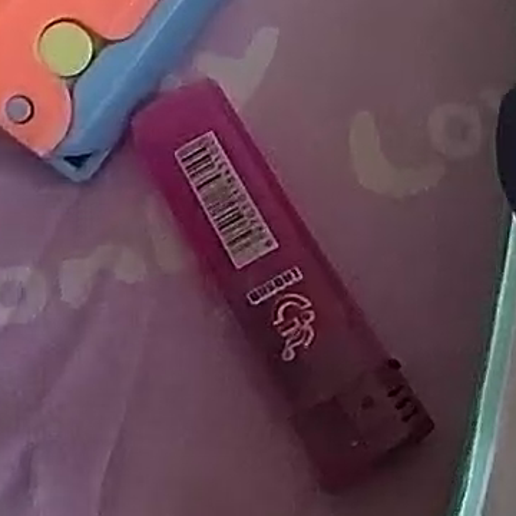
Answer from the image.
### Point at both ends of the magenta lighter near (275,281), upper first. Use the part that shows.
(167,89) and (387,467)

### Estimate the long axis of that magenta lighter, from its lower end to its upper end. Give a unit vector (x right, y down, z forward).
x=-0.46, y=-0.83, z=0.31

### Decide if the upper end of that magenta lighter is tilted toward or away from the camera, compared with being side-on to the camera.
Away.

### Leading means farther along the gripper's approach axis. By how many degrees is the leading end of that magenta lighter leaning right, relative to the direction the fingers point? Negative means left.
-28

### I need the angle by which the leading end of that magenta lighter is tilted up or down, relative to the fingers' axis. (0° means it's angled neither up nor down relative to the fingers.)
Up by 26 degrees.

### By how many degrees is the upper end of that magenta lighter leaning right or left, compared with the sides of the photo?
Left by 30 degrees.

